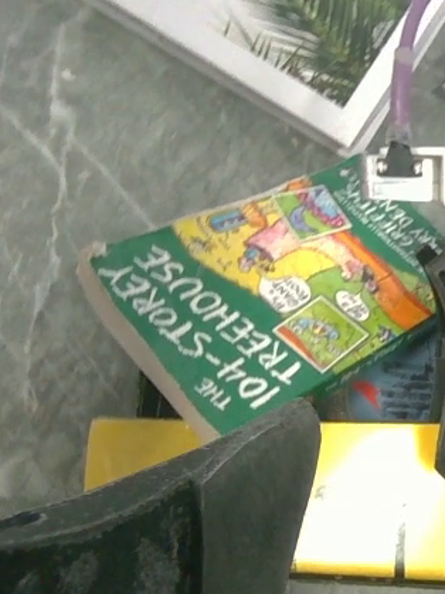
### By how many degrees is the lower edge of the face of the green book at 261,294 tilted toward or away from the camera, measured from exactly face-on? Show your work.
Normal (right, down, forward): [0.03, -0.58, -0.82]
Result: 36° toward the camera

